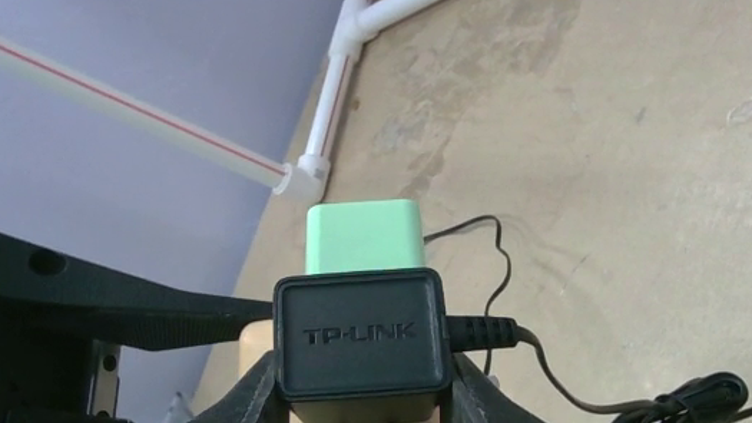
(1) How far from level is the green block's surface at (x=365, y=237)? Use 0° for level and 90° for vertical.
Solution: 54 degrees
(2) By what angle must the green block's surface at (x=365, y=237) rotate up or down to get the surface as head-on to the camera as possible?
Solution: Turn it down by 26 degrees
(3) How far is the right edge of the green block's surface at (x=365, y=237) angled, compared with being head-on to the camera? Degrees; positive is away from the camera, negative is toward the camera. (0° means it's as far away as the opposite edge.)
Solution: 2
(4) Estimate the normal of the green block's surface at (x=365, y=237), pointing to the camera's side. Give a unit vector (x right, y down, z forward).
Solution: x=0.05, y=-0.48, z=-0.88
